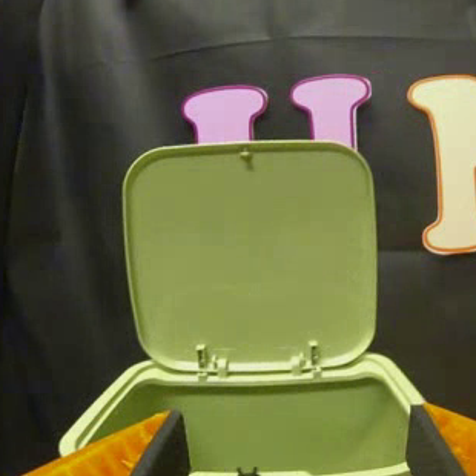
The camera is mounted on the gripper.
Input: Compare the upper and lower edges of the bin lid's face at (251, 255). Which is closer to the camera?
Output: the upper edge
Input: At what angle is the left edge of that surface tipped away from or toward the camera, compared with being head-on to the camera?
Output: 0°
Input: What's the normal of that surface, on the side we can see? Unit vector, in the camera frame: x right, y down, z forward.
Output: x=-0.03, y=0.25, z=-0.97
